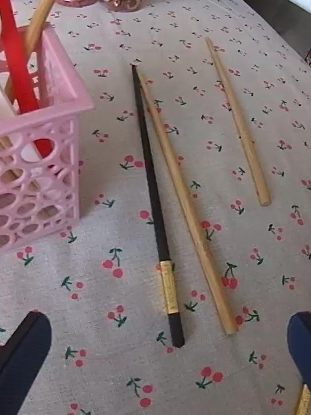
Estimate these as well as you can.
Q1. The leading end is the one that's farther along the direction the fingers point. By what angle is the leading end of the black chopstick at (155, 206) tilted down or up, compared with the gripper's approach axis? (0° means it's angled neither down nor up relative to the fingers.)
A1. up by 51 degrees

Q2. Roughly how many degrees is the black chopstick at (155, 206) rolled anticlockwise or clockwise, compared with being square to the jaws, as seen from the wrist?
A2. anticlockwise by 12 degrees

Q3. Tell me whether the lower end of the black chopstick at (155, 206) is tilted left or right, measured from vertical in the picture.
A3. right

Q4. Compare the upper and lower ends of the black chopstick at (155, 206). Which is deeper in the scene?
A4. upper

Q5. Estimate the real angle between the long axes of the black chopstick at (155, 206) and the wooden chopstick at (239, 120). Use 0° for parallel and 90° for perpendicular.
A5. 3 degrees

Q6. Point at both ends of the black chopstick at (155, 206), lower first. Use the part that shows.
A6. (179, 347) and (133, 64)

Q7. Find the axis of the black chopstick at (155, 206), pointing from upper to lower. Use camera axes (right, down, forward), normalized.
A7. x=0.14, y=0.87, z=-0.47

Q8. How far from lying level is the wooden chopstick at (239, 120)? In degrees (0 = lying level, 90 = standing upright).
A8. 0 degrees

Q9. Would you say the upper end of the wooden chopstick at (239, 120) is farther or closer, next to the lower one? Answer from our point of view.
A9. farther

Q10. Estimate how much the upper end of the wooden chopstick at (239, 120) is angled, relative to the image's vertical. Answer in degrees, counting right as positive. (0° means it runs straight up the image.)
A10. -19

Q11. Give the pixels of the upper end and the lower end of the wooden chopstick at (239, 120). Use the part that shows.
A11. (207, 37) and (266, 205)

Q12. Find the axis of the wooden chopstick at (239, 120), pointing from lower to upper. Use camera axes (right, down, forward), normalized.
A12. x=-0.09, y=-0.88, z=0.47

